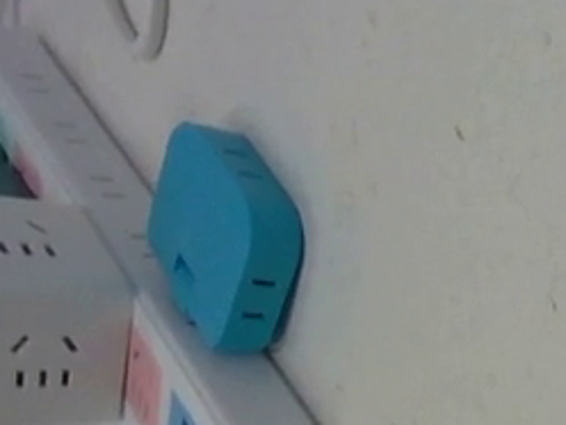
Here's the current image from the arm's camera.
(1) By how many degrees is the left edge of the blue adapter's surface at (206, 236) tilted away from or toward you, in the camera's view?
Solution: 66 degrees away
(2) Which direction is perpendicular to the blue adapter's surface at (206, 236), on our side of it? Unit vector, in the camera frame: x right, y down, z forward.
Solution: x=-0.88, y=-0.08, z=-0.47
